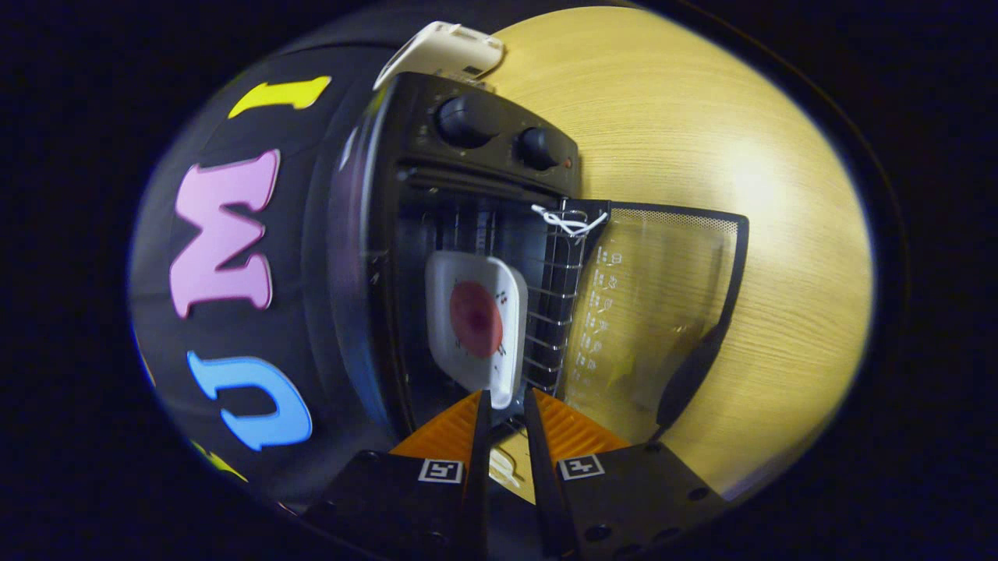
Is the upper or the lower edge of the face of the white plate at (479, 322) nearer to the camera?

Upper

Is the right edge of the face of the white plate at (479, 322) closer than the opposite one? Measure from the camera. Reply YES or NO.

YES

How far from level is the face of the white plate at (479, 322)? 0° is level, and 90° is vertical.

2°

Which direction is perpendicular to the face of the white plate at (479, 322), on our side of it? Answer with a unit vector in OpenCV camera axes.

[-0.68, 0.10, -0.72]

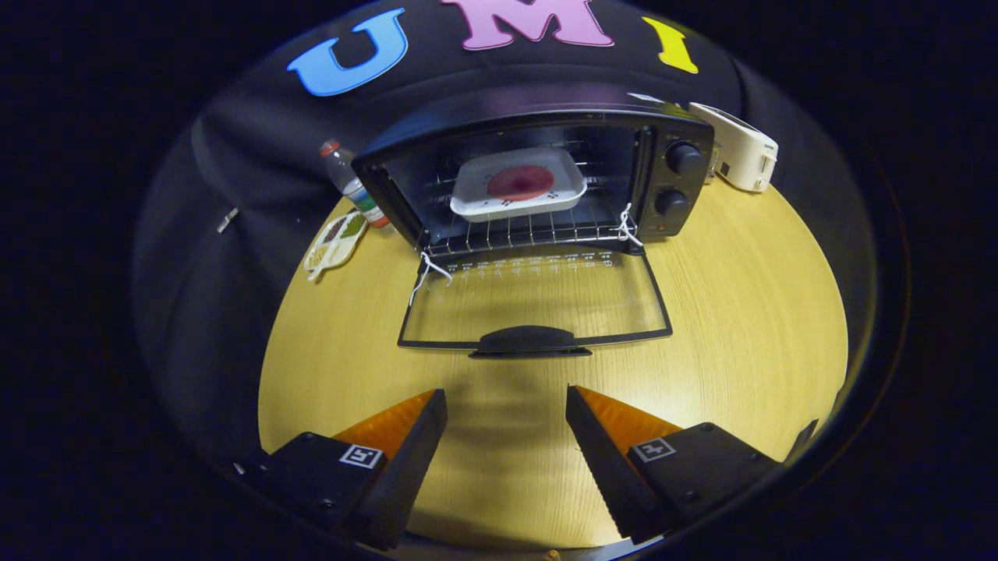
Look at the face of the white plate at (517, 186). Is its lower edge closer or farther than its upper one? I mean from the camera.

Closer

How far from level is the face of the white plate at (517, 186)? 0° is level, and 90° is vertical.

4°

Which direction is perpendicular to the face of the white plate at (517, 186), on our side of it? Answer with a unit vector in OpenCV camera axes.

[-0.24, -0.41, -0.88]

